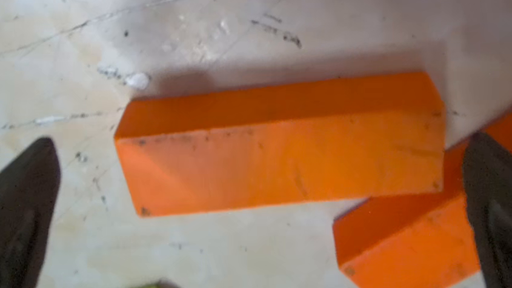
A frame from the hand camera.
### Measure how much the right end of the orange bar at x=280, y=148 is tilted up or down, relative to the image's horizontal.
Up by 5°.

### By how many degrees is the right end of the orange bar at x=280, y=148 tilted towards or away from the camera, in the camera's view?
Towards by 2°.

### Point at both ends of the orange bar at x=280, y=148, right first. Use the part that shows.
x=450, y=132 and x=114, y=164

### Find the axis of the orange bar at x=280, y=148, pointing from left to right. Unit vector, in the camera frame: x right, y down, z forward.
x=0.99, y=-0.08, z=-0.08

